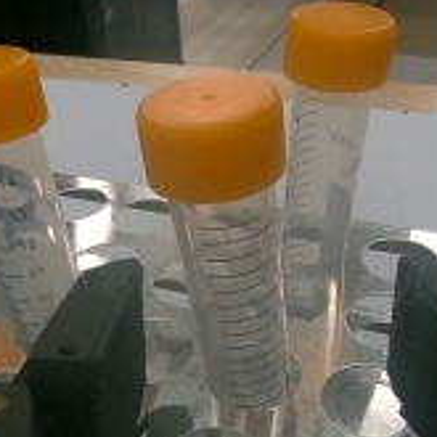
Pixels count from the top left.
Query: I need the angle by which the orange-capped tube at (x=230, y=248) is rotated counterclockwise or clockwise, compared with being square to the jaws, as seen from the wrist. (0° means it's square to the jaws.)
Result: 8 degrees counterclockwise
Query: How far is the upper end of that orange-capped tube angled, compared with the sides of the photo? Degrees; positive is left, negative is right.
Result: 8
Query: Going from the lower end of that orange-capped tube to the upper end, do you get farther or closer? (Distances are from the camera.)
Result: Closer
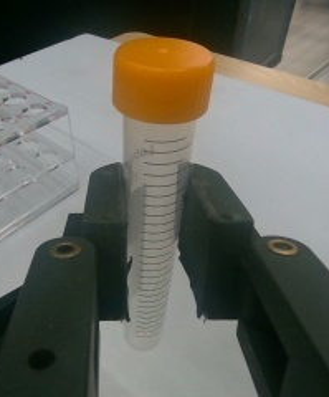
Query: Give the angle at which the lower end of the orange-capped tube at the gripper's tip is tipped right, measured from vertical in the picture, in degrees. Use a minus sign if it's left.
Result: -4
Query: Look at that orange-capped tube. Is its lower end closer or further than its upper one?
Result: Further
